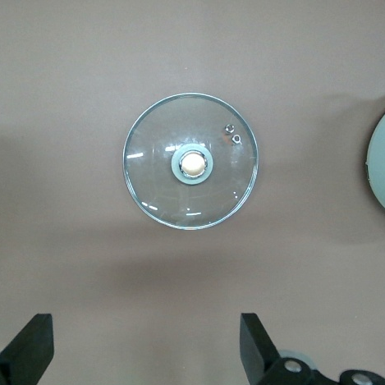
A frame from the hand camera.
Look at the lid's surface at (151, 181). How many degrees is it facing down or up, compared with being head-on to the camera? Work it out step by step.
Normal (right, down, forward): [0.09, 0.13, -0.99]
Result: down by 6°
